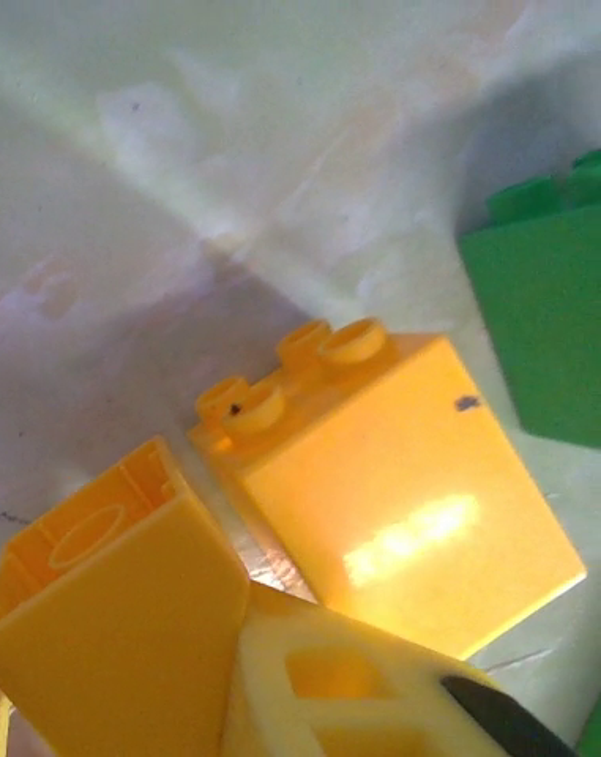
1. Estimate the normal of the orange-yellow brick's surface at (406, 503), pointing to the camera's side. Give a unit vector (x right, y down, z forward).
[0.37, 0.08, -0.93]
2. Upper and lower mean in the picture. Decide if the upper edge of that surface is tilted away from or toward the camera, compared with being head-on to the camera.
toward
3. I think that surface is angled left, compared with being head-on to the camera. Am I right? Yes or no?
no
